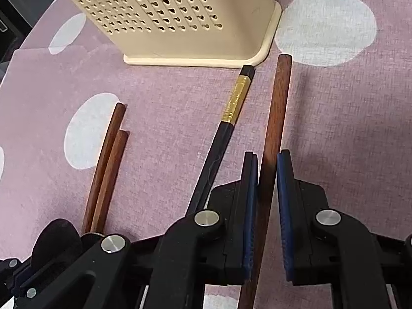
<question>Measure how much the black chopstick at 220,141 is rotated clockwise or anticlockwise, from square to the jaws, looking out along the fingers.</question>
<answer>clockwise by 23 degrees</answer>
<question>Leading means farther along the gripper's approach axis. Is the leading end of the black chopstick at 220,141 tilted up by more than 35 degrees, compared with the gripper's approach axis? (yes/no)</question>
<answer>yes</answer>
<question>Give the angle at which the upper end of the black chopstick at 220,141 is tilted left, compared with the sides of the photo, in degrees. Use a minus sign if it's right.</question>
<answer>-21</answer>
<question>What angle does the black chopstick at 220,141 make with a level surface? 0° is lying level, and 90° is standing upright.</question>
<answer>2 degrees</answer>
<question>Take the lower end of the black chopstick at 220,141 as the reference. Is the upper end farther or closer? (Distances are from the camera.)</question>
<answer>farther</answer>
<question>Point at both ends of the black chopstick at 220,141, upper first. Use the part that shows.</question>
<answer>250,66 and 192,217</answer>
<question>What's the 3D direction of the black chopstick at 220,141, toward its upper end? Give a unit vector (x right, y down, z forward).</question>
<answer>x=0.36, y=-0.91, z=0.18</answer>
